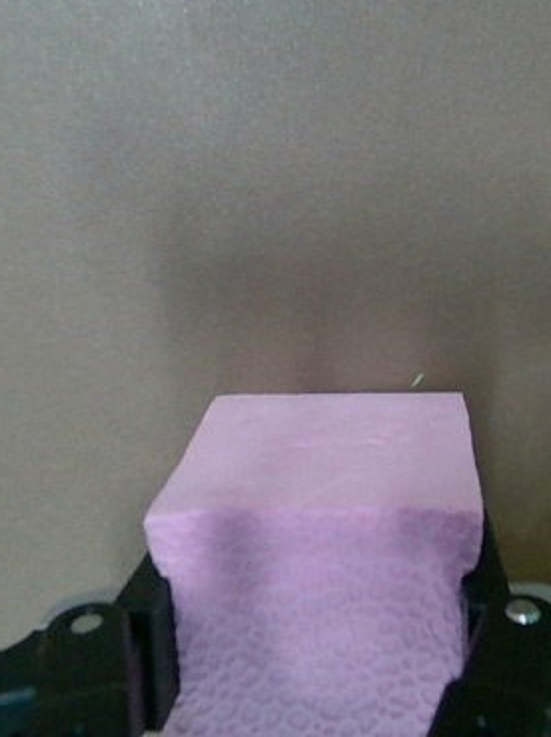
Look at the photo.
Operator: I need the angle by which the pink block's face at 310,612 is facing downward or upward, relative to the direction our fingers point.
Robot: 0°
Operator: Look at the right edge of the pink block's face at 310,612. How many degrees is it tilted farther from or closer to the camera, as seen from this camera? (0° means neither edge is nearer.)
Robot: closer to the camera by 7°
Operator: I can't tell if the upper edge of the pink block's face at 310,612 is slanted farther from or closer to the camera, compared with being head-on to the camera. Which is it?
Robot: closer to the camera
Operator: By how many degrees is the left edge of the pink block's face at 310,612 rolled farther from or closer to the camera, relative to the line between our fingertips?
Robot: farther from the camera by 2°
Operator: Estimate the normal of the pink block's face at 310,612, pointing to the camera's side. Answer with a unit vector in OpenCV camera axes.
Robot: (-0.15, 0.25, -0.96)
